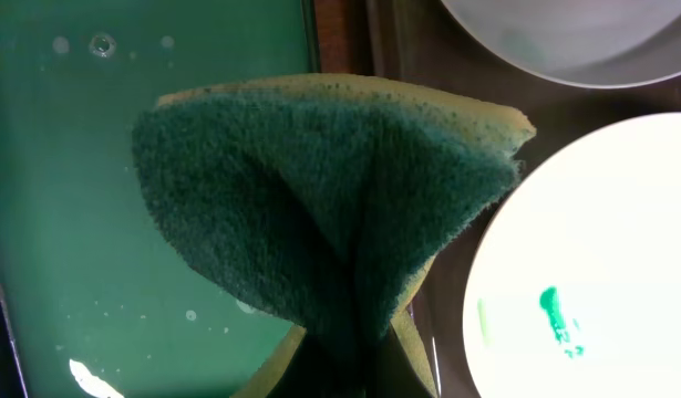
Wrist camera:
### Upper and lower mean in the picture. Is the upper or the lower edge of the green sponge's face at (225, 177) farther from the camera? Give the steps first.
Normal (right, down, forward): (-0.04, 0.24, -0.97)
Result: lower

